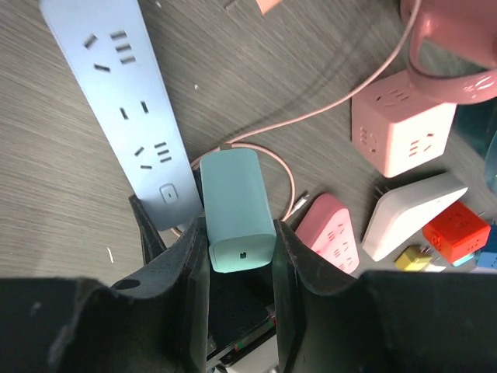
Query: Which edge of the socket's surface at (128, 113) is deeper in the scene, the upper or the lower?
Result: the lower edge
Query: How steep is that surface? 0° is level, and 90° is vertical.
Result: 5 deg
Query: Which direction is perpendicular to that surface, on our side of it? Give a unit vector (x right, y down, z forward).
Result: (0.40, 0.60, -0.70)
